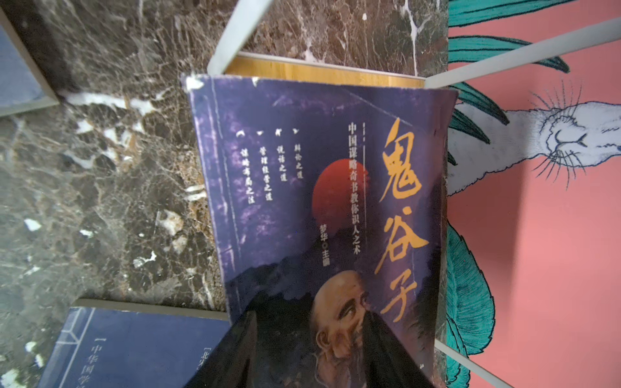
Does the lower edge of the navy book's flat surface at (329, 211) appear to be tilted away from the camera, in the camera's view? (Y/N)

Y

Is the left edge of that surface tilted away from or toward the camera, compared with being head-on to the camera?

Toward

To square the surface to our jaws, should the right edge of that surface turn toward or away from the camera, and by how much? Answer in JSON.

{"turn": "toward", "degrees": 29}

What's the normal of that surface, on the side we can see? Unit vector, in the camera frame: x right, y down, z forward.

(0.50, 0.11, -0.86)

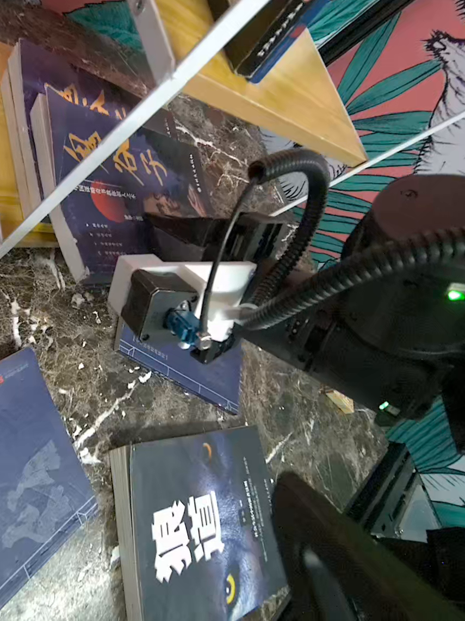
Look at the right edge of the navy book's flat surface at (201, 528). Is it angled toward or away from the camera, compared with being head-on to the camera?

Away

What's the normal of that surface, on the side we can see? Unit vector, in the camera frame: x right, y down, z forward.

(0.82, -0.29, -0.50)

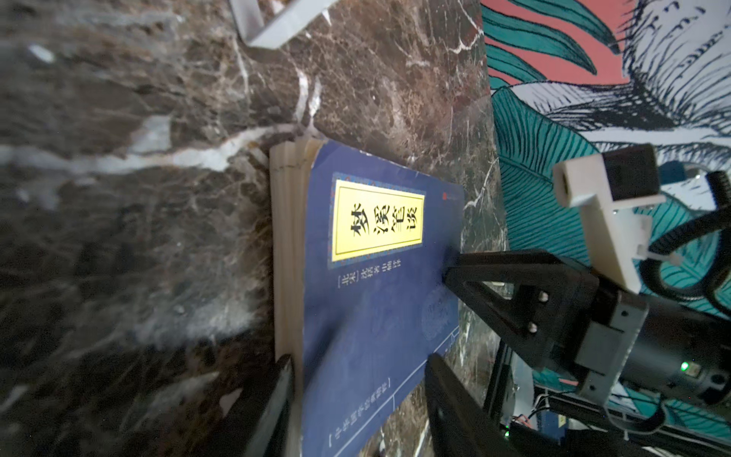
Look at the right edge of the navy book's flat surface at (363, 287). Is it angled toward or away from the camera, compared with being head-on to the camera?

Away

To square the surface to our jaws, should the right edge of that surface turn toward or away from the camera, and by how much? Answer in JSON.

{"turn": "toward", "degrees": 51}

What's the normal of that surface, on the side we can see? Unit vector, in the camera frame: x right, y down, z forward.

(0.80, 0.05, -0.60)

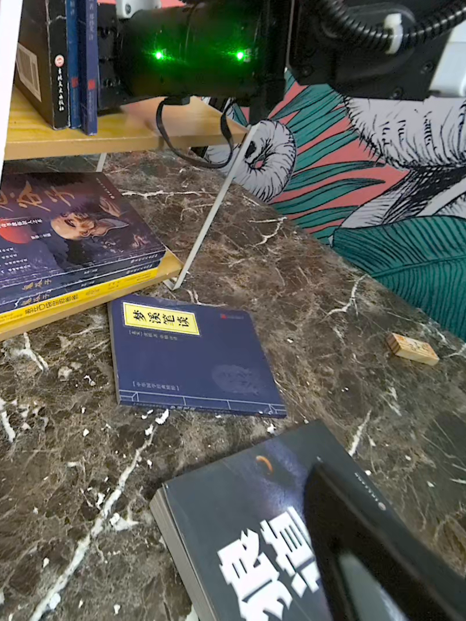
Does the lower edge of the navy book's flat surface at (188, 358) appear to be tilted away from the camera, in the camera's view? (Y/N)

N

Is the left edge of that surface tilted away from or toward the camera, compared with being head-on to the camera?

Toward

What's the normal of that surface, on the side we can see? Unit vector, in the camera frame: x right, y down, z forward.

(0.46, -0.65, -0.60)

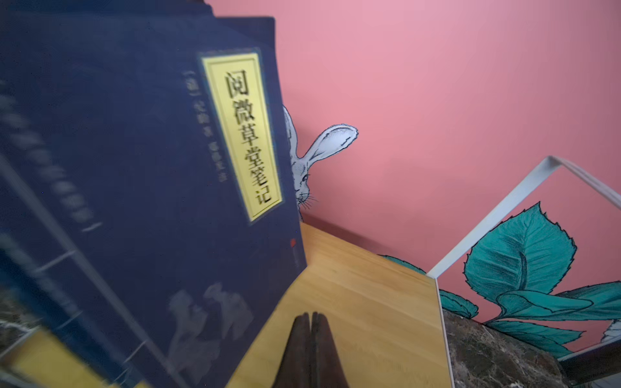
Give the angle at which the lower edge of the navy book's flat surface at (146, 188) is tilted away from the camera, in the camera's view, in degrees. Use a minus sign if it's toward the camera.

11

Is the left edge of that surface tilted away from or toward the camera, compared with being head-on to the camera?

Toward

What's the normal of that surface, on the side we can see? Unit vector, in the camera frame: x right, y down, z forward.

(0.79, 0.20, -0.58)

